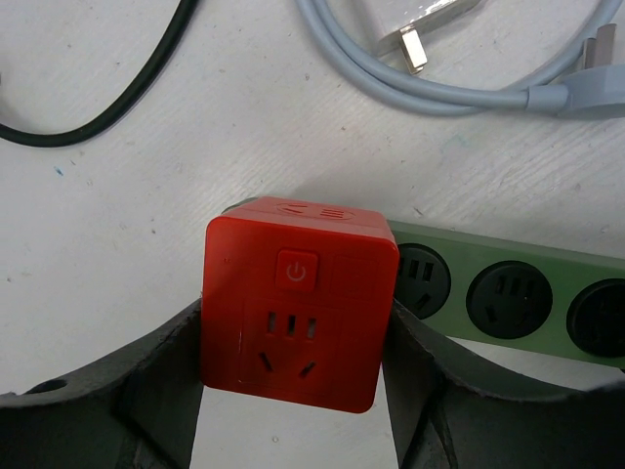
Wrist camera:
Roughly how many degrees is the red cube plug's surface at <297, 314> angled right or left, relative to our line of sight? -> 7° left
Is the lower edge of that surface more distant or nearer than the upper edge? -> more distant
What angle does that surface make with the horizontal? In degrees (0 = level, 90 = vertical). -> 3°
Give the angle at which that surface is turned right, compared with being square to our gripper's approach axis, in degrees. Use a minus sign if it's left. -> -6
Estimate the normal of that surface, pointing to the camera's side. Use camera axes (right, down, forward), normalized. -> [-0.08, 0.17, -0.98]
